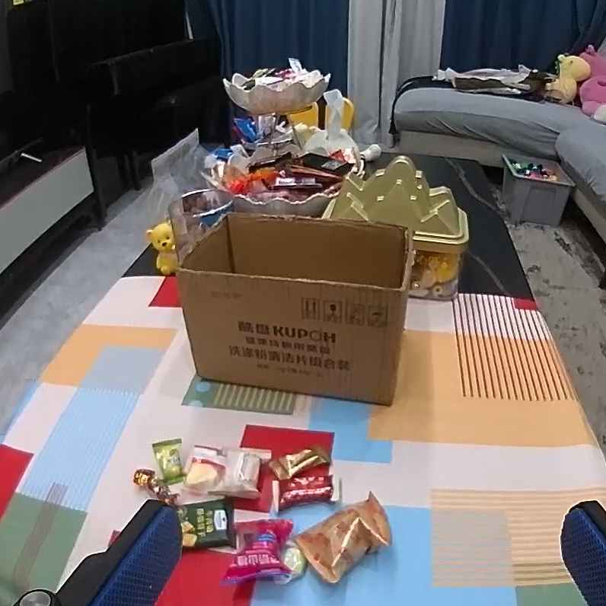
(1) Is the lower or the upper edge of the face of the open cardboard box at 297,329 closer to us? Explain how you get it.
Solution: Normal (right, down, forward): x=-0.25, y=0.55, z=-0.79
Result: The upper edge
